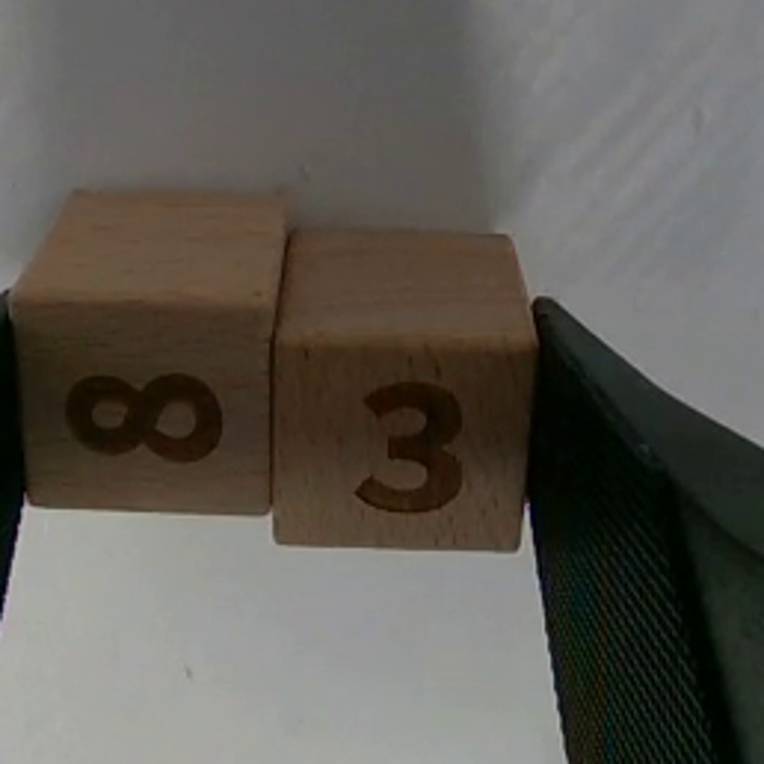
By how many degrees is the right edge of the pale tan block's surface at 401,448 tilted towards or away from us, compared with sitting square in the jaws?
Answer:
0°.
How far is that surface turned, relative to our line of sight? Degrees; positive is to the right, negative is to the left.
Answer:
4
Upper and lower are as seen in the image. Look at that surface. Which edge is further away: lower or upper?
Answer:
Lower.
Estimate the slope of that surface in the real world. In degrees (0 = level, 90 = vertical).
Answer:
10°.
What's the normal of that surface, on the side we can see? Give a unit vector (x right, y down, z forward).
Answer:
[0.04, 0.49, -0.87]
